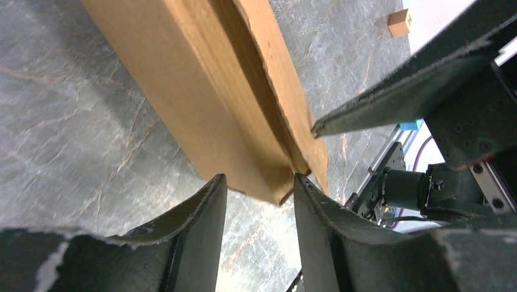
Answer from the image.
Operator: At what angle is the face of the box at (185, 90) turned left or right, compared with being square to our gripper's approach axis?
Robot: 39° left
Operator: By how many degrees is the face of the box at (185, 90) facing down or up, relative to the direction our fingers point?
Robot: 1° down
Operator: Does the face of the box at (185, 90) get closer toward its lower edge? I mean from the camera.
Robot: no
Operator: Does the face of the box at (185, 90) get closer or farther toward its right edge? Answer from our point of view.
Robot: closer
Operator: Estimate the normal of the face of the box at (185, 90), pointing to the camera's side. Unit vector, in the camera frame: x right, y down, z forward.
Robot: [-0.64, 0.61, -0.48]
